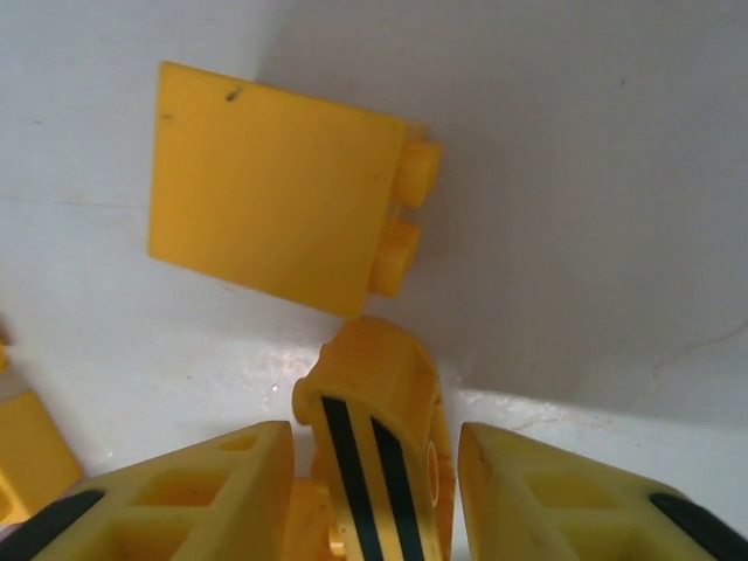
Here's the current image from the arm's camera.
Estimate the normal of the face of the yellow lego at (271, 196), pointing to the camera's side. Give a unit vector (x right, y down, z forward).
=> [-0.21, 0.30, -0.93]
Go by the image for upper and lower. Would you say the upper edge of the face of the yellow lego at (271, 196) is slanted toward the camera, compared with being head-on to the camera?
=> yes
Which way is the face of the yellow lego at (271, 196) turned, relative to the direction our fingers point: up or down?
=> up
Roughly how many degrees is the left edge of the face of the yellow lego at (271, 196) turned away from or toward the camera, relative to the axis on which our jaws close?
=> away from the camera by 12°
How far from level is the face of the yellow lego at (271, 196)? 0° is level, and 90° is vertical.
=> 0°
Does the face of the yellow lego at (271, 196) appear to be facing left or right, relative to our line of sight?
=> left
